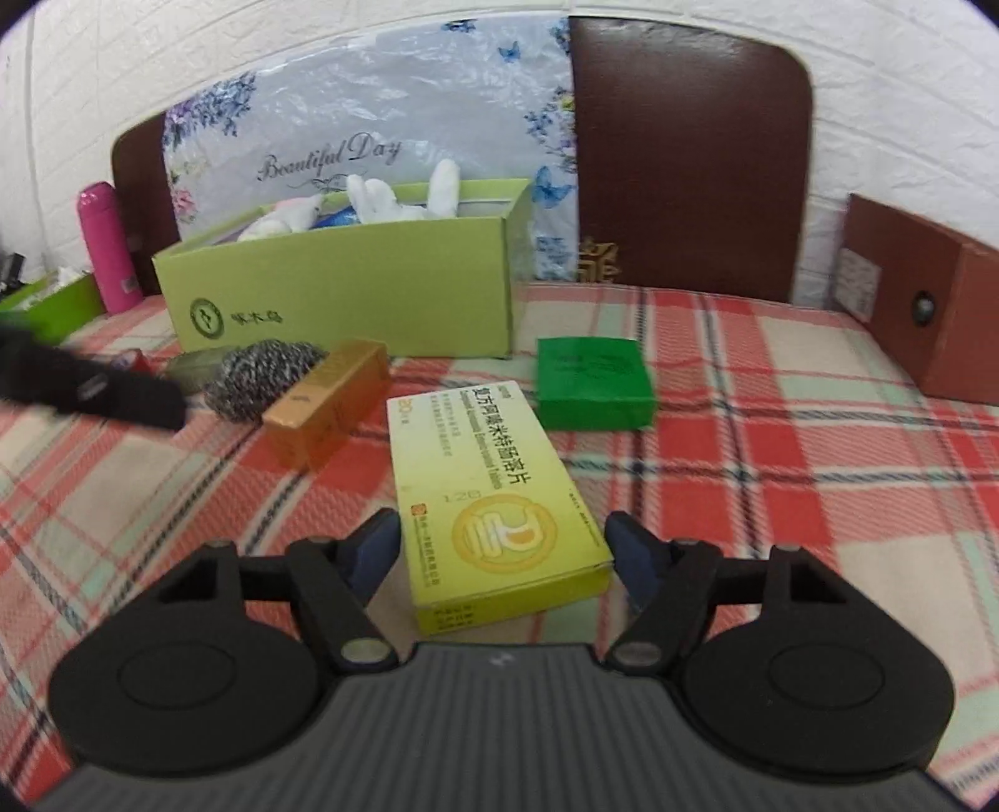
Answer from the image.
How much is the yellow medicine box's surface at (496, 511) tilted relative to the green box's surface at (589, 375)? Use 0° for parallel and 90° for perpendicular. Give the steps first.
Normal (right, down, forward): [-0.04, -0.79, -0.62]
Other normal: [-0.04, -0.78, -0.63]
Result: 1°

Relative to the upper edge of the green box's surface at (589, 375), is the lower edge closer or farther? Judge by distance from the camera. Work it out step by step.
Normal (right, down, forward): [-0.04, -0.78, -0.63]
Result: closer

